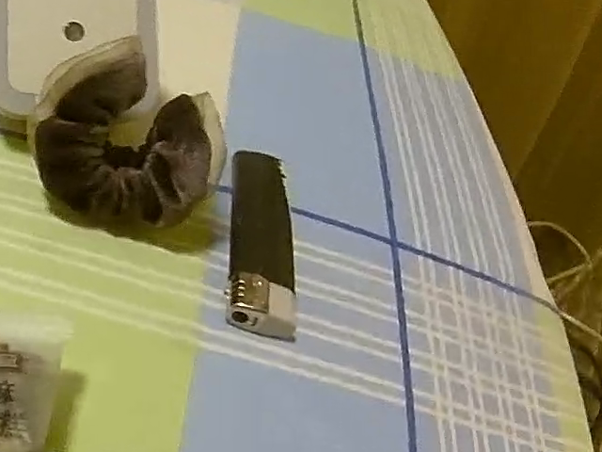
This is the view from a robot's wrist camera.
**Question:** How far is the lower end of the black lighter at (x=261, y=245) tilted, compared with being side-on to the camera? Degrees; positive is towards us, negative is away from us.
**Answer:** 46

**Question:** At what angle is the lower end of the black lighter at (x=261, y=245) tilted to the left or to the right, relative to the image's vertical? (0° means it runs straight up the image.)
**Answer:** 2° right.

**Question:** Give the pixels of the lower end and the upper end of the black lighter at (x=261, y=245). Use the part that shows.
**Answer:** (x=262, y=341) and (x=255, y=150)

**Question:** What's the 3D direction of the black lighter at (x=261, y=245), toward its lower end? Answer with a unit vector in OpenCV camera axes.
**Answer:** x=0.07, y=0.69, z=-0.72

